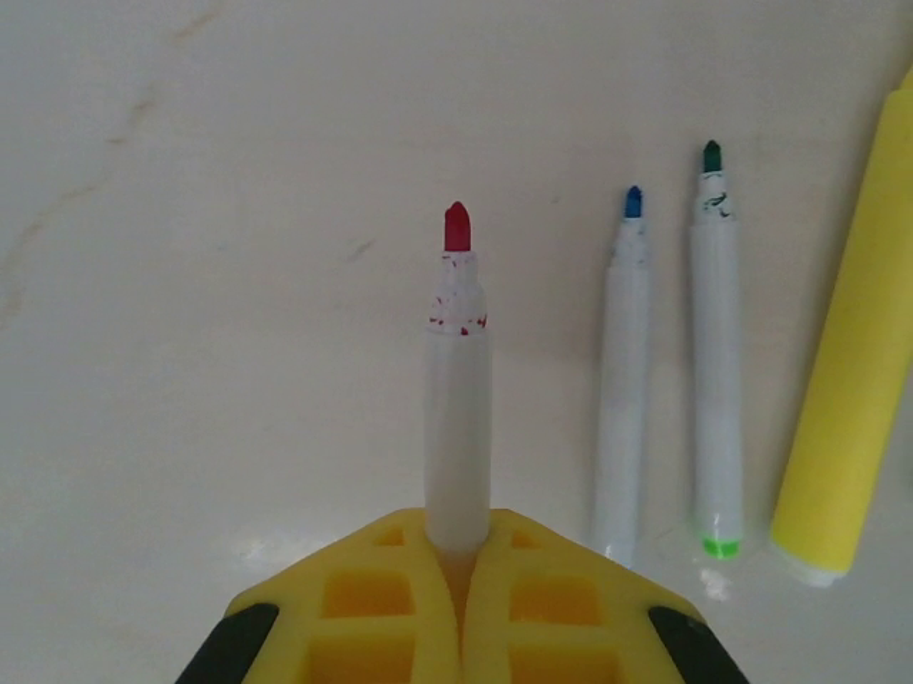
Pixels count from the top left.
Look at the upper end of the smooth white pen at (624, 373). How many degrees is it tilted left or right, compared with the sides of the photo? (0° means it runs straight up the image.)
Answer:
3° right
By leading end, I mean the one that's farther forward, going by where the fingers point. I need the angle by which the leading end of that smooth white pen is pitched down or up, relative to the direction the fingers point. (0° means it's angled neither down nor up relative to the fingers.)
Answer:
75° up
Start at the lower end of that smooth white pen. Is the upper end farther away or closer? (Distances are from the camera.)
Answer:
Closer
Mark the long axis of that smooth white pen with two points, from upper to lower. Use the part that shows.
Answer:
(633, 187) and (612, 564)
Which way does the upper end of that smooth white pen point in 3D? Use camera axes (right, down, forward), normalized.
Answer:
(-0.01, -0.98, -0.20)
